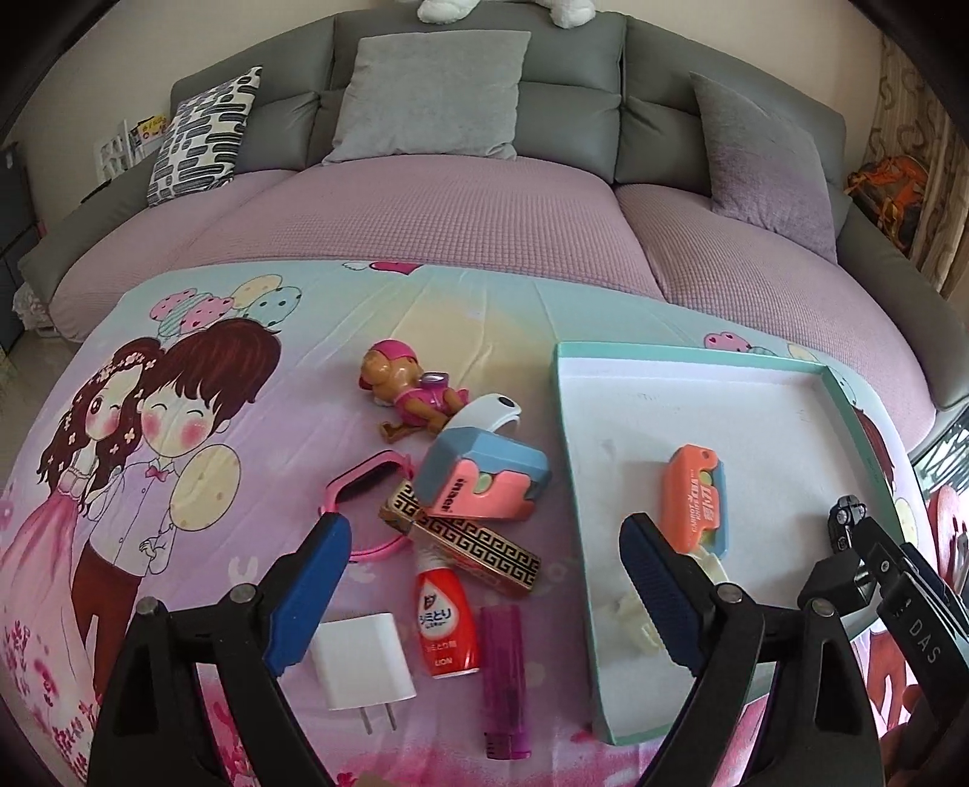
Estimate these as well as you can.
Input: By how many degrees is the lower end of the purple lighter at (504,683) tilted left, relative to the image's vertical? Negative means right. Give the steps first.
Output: Ends: lower (507,760); upper (500,605)
Result: -2
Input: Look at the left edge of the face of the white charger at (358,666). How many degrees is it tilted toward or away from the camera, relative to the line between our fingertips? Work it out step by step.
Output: Normal (right, down, forward): [0.16, -0.65, -0.74]
Line between the fingertips: [1.00, 0.01, 0.02]
Result: Toward the camera by 8 deg.
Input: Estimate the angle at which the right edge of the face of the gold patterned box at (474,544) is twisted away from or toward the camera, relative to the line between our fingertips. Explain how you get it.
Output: Normal (right, down, forward): [0.37, -0.70, -0.61]
Line between the fingertips: [1.00, 0.01, 0.02]
Result: Away from the camera by 21 deg.
